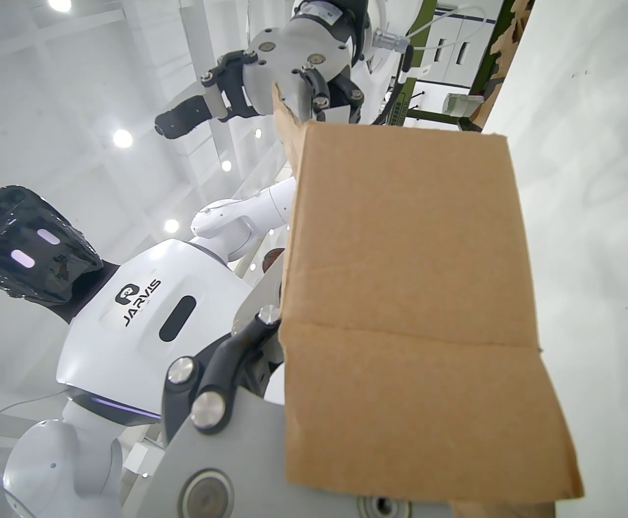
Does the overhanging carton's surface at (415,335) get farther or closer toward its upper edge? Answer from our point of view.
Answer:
farther
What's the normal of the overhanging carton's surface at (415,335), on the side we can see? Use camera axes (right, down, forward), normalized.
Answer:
(-0.01, -0.45, -0.89)
